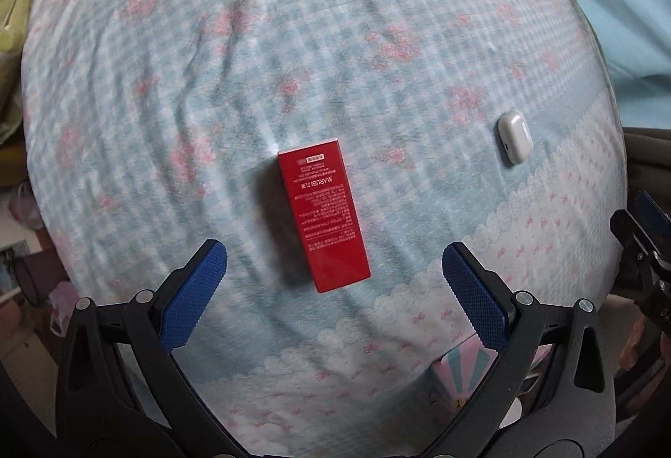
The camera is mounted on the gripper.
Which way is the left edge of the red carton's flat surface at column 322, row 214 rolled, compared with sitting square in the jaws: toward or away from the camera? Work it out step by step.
Normal (right, down, forward): x=0.18, y=0.24, z=-0.95
Line between the fingertips: x=1.00, y=0.00, z=0.01
Result: toward the camera

